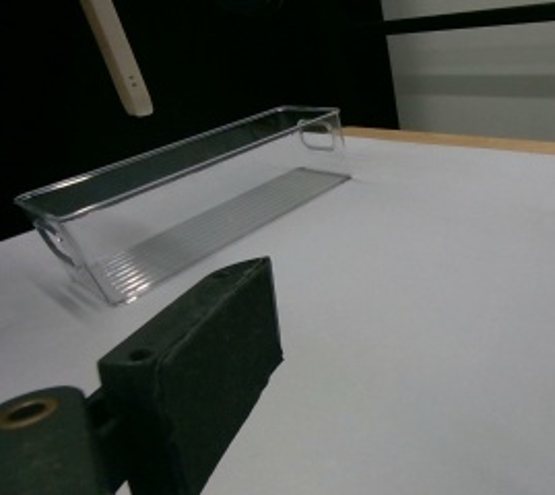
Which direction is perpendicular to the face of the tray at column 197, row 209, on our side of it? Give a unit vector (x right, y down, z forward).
(0.60, 0.18, -0.78)
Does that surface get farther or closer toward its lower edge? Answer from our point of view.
Farther
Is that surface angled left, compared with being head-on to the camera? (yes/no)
No
